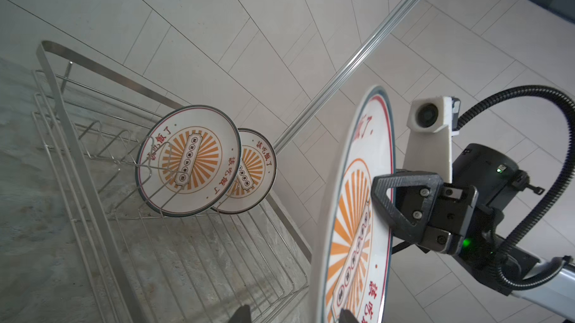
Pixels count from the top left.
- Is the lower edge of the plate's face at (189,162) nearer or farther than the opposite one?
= Nearer.
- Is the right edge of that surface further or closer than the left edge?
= Closer.
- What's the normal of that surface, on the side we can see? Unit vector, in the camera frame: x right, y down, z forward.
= [-0.14, -0.41, -0.90]
